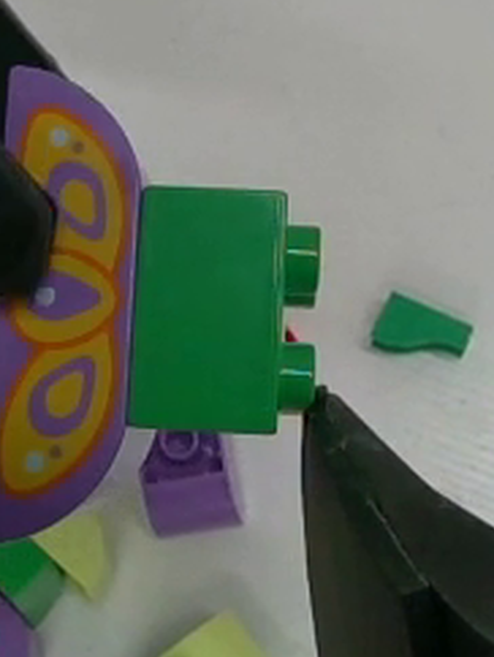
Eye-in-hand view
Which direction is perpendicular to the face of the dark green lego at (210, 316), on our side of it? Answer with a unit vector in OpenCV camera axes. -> x=-0.01, y=-0.10, z=-0.99
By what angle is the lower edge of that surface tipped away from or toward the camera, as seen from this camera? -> toward by 7 degrees
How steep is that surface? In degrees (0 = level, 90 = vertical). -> 11 degrees
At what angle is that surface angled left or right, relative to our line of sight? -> left by 2 degrees
